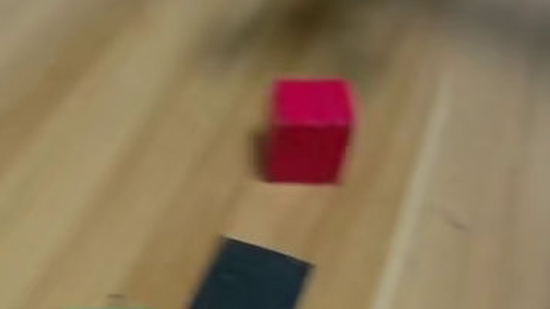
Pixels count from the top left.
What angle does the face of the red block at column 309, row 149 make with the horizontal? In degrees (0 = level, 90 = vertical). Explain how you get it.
Normal (right, down, forward): [0.05, 0.59, -0.80]
Up: [0.16, -0.77, -0.62]
Result: 87 degrees

